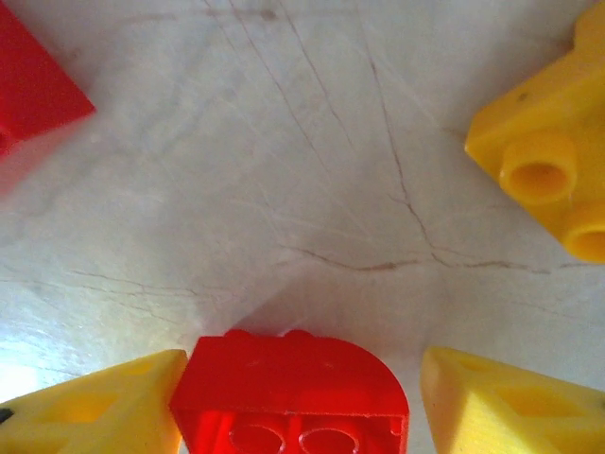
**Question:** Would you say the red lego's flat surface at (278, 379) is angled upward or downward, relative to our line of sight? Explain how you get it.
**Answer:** Normal (right, down, forward): [-0.02, -0.90, -0.43]
Result: up

